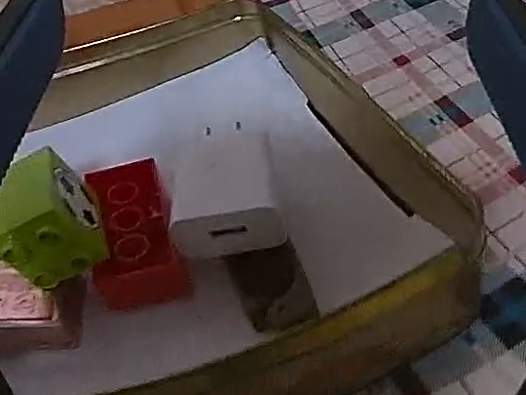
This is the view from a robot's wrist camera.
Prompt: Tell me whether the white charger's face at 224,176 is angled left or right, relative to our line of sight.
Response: Left

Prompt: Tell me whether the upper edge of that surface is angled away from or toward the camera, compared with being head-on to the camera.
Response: Away from the camera

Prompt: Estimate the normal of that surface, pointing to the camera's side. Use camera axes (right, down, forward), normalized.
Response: x=-0.22, y=-0.69, z=-0.69

